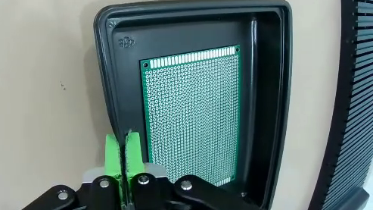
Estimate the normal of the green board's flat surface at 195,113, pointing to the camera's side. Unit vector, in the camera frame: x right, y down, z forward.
(0.48, 0.29, -0.83)
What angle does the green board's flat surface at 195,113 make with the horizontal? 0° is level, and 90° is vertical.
2 degrees.
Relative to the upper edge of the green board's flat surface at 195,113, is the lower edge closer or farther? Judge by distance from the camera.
Farther.
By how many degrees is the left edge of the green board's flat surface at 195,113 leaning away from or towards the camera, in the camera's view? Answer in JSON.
{"direction": "towards", "degrees": 32}
